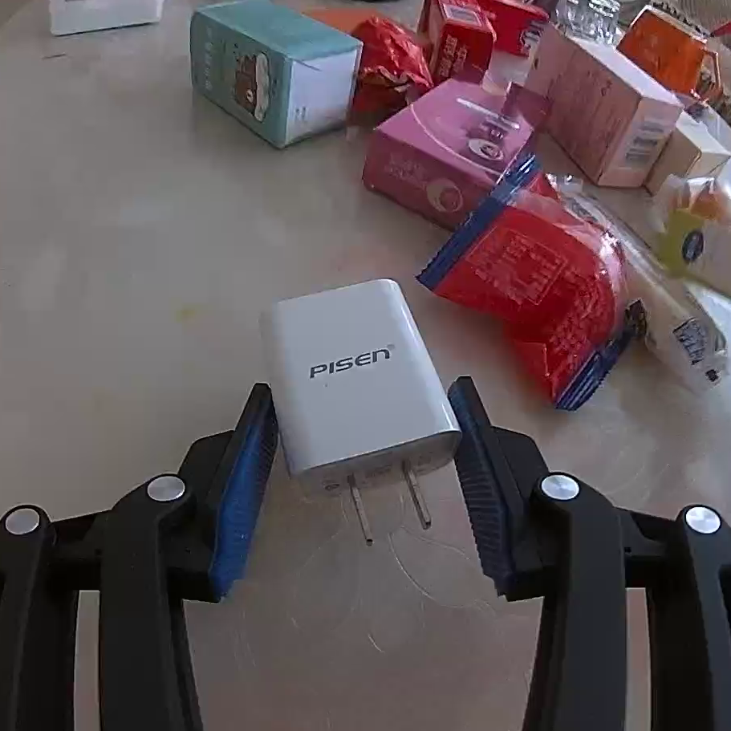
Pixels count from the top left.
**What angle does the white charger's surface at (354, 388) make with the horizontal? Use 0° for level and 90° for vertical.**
12°

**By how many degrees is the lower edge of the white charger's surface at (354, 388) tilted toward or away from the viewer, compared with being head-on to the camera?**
28° toward the viewer

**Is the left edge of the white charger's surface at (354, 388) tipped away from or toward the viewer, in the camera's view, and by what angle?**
4° away from the viewer

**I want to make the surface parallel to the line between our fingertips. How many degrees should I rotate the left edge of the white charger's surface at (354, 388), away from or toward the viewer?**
turn it 3° toward the viewer

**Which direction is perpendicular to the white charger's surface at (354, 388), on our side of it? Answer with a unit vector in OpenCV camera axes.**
[-0.04, -0.51, -0.86]

